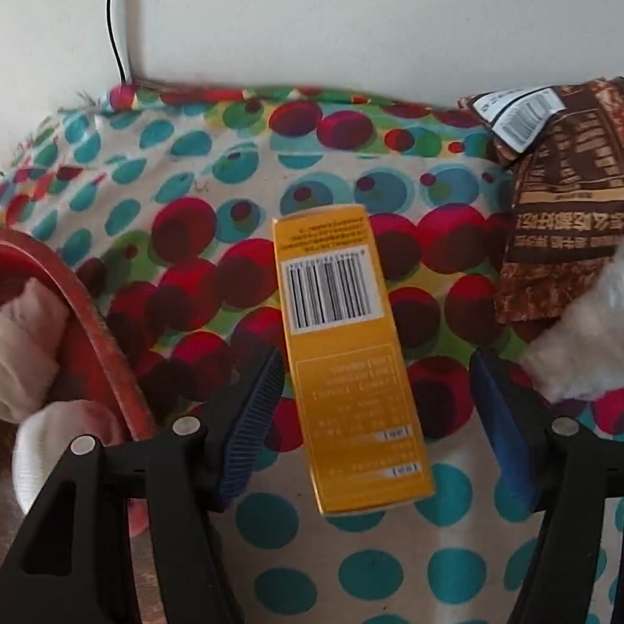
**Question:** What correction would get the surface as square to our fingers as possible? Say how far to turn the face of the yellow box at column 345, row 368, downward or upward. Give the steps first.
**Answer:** Normal (right, down, forward): x=-0.16, y=-0.27, z=-0.95
Fingers: x=0.15, y=-0.42, z=0.90
Result: Turn it downward by 40°

